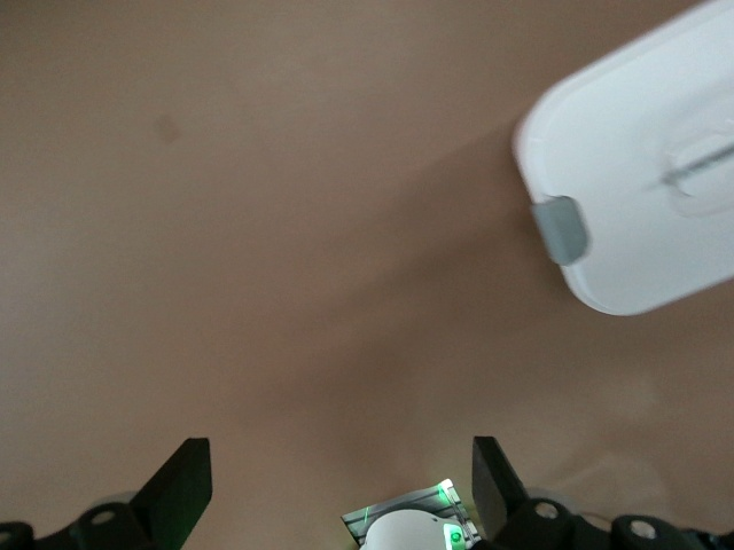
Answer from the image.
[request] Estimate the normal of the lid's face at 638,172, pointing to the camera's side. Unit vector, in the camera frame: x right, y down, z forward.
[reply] (-0.05, 0.36, -0.93)
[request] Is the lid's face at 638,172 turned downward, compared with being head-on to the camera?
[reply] yes
